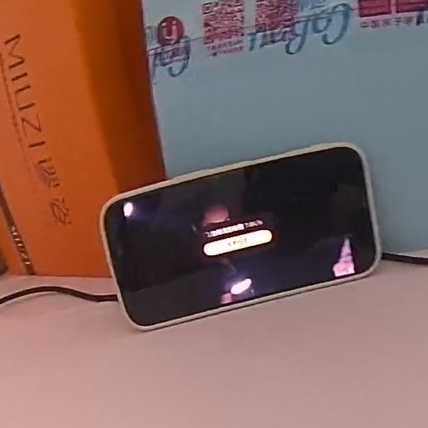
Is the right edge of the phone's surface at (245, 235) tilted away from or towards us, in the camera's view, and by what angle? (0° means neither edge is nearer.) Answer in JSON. {"direction": "towards", "degrees": 5}
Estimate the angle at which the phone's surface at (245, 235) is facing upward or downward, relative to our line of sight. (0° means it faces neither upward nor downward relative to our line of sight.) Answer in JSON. {"direction": "down", "degrees": 10}
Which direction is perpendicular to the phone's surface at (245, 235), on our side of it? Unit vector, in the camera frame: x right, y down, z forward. (-0.13, 0.14, -0.98)
